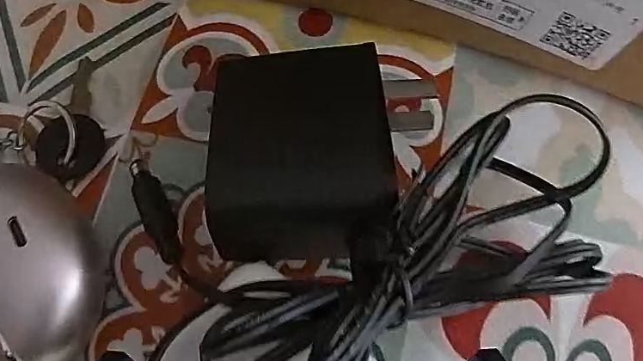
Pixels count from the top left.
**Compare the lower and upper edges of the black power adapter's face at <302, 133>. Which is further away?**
upper

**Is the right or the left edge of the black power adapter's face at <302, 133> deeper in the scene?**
left

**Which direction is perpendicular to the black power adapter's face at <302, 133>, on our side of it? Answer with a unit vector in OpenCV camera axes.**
(-0.10, -0.51, -0.86)

